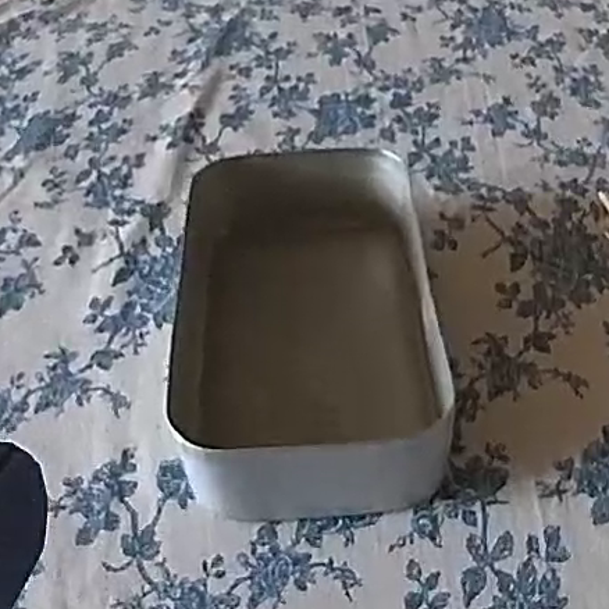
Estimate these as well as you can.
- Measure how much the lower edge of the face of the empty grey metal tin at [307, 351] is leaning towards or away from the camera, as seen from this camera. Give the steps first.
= Normal (right, down, forward): [-0.07, -0.70, -0.71]
Result: 42 degrees towards the camera
